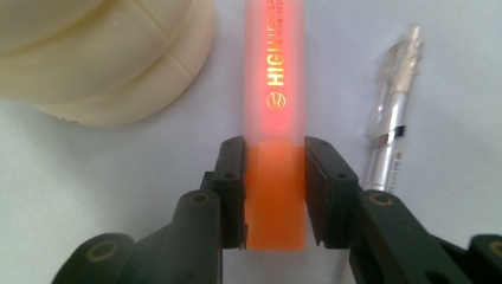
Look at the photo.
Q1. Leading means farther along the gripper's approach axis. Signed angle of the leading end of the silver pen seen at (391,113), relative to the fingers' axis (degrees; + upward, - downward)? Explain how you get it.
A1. Ends: upper (407,26); lower (376,191)
Axis, lower to upper (right, down, forward): (0.26, -0.95, 0.15)
Fingers: (-0.01, -0.31, 0.95)
Result: 63

